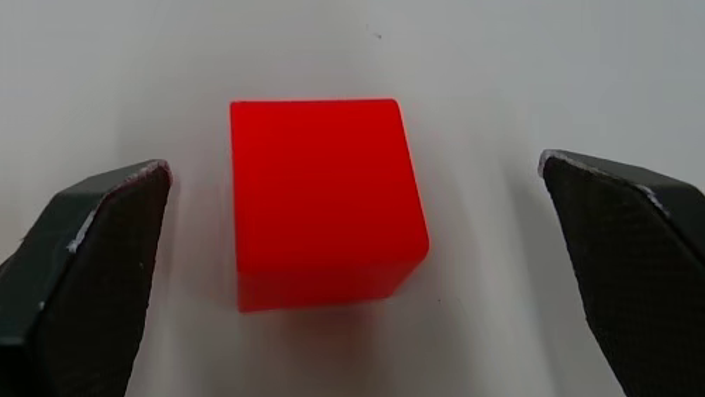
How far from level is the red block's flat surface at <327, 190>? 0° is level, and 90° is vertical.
1 degree
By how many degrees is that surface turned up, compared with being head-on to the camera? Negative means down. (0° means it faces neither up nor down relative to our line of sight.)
23
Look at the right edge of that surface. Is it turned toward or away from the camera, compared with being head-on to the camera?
away
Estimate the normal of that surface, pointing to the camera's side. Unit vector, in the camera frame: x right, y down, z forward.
[0.19, -0.38, -0.91]
